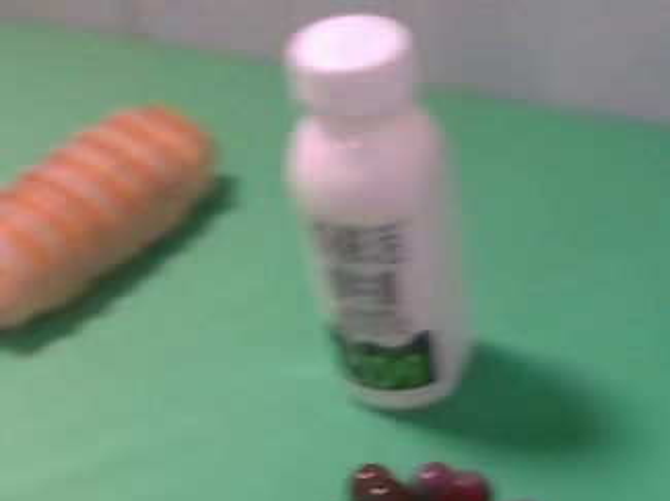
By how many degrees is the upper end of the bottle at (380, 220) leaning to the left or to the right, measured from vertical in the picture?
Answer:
Left by 9 degrees.
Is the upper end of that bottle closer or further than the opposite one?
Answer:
Closer.
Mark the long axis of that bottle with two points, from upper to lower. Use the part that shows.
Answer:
(346, 16) and (411, 407)
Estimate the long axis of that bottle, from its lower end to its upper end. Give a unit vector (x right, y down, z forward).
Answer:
x=-0.14, y=-0.84, z=-0.53
